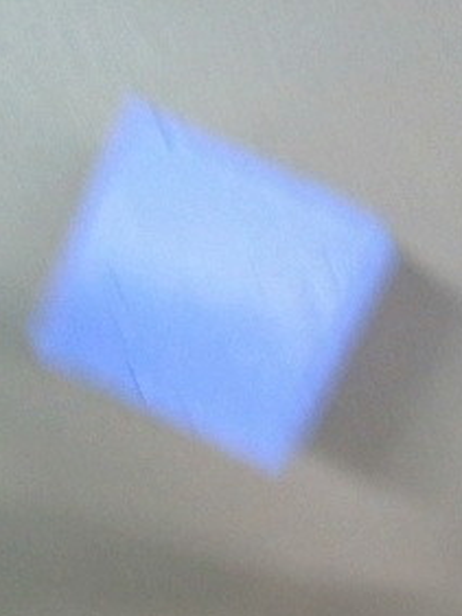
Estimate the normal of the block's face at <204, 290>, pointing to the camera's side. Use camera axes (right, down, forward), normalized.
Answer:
x=-0.22, y=0.02, z=-0.97
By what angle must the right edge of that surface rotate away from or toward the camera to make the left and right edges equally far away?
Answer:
turn it 15° away from the camera
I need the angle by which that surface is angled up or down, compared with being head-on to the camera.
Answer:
0°
